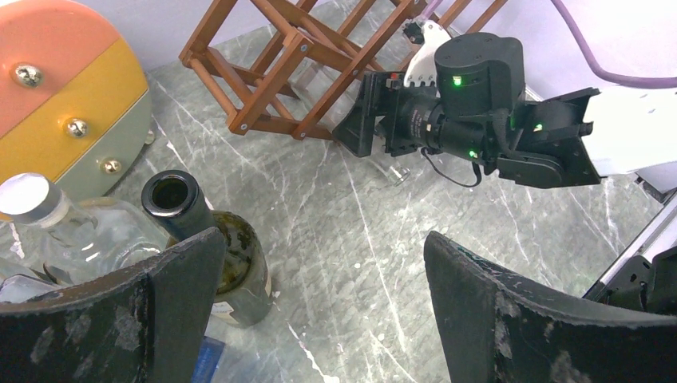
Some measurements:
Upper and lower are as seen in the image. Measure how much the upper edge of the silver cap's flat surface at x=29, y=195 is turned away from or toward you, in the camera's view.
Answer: Away by 28 degrees
